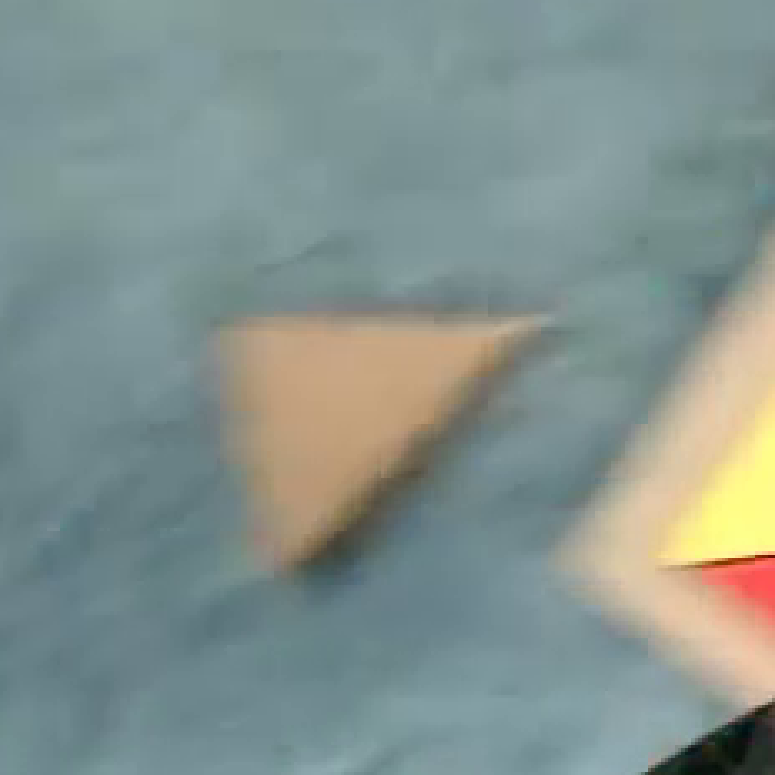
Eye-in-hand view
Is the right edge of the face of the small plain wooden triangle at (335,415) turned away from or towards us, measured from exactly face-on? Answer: Towards
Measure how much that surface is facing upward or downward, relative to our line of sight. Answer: 13° down
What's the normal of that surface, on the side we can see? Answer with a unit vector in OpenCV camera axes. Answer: (-0.32, 0.18, -0.93)
